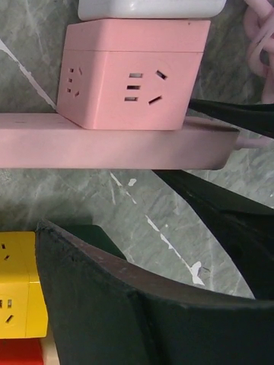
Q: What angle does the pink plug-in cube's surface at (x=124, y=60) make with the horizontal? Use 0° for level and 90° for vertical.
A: 4°
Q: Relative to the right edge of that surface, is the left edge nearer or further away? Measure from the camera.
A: Nearer
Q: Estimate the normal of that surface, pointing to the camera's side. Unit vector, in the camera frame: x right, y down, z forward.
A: [0.48, 0.39, -0.79]
